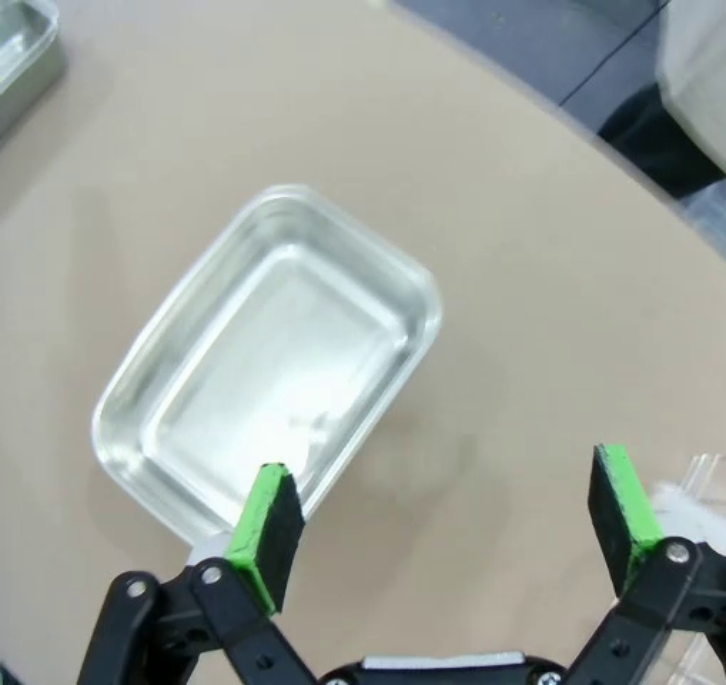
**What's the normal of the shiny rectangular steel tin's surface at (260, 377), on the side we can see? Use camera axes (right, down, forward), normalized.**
[0.07, -0.19, -0.98]

